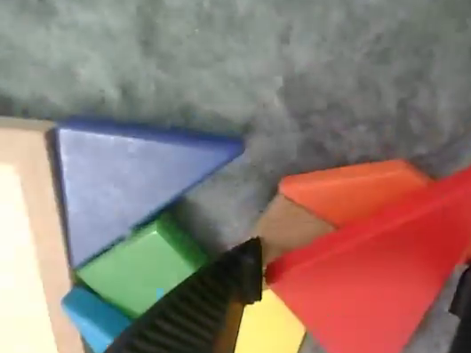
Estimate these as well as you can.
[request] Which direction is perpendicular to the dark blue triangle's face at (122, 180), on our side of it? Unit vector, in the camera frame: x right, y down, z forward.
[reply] [-0.11, 0.45, -0.89]
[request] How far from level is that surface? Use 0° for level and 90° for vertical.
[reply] 3 deg
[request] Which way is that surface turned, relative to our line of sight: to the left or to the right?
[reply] left
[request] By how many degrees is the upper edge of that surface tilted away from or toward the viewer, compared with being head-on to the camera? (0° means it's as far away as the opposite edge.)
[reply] toward by 29 deg
